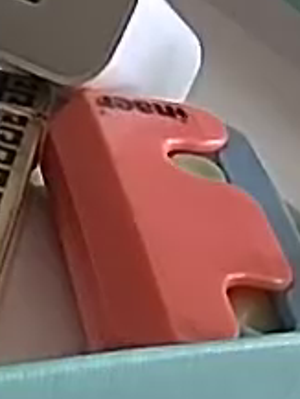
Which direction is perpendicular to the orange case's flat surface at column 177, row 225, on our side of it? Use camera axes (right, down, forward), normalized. [0.30, -0.81, -0.50]
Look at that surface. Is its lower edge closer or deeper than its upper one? closer
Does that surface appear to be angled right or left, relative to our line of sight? right
